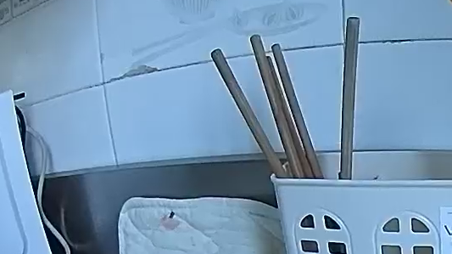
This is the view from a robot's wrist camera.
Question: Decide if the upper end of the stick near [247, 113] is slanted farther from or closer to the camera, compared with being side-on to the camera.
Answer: Closer to the camera

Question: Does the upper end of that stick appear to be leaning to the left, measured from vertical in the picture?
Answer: Yes

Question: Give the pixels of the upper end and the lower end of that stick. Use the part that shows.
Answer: [214, 49] and [283, 178]

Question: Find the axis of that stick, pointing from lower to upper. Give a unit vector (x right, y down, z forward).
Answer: [-0.51, -0.85, -0.14]

